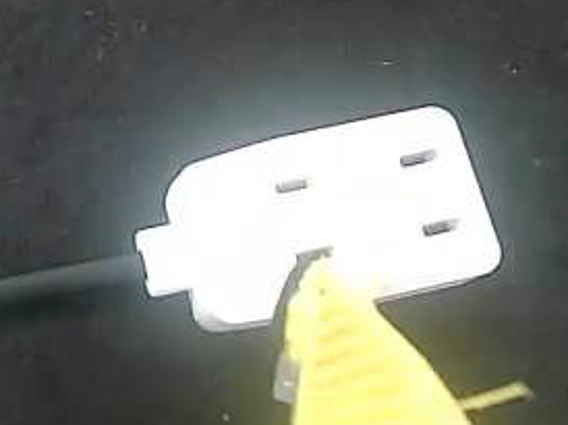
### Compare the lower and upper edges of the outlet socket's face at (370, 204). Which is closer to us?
lower

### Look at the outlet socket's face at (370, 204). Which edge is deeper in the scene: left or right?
right

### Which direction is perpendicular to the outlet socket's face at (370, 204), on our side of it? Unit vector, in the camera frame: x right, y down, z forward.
[0.26, -0.28, -0.93]

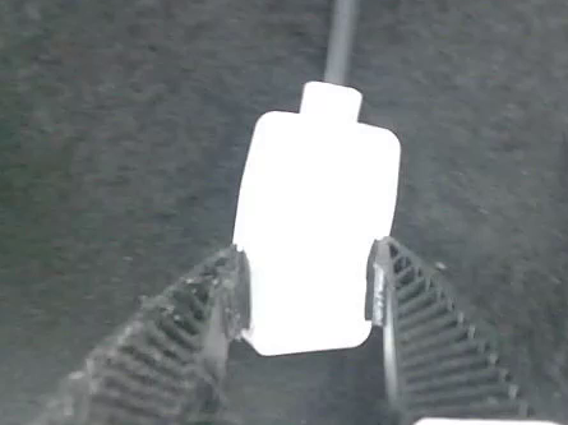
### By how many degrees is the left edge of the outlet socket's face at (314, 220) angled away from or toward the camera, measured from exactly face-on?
toward by 7 degrees

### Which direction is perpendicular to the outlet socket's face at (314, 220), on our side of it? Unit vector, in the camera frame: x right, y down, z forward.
[0.06, 0.13, -0.99]

